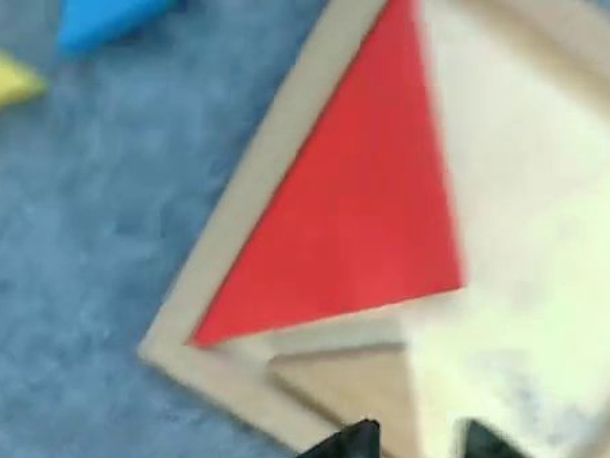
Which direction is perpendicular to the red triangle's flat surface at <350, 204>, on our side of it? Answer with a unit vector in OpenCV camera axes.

[-0.19, 0.09, -0.98]

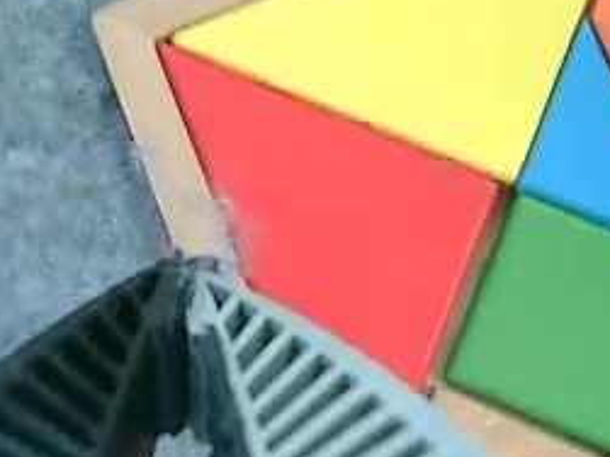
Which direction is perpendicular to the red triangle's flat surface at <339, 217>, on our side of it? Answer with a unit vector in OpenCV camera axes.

[-0.02, -0.13, -0.99]

